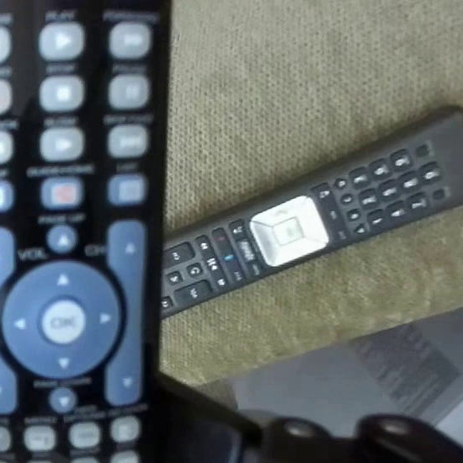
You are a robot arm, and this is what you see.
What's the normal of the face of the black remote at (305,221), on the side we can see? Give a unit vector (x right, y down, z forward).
(0.15, 0.24, -0.96)
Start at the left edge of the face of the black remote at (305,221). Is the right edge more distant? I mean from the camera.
yes
